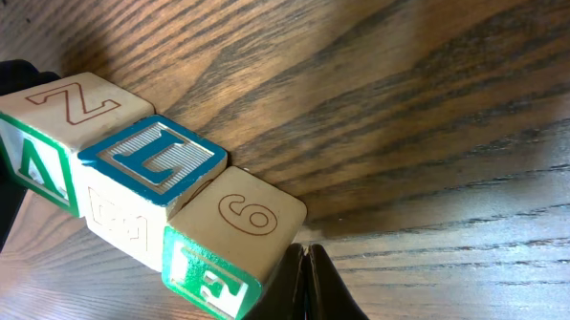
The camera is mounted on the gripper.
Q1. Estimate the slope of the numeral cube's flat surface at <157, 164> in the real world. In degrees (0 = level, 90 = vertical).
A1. 90°

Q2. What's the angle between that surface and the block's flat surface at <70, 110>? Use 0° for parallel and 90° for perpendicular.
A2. 4°

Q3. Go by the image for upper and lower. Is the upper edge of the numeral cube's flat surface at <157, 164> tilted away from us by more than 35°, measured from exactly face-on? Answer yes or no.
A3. Yes

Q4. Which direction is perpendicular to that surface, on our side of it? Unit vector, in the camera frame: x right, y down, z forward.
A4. (0.28, -0.69, -0.66)

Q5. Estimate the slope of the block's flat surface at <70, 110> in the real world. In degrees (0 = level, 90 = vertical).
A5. 89°

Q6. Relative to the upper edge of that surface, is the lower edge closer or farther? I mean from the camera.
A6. Closer

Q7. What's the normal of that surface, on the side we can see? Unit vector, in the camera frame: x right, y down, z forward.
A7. (0.22, -0.71, -0.66)

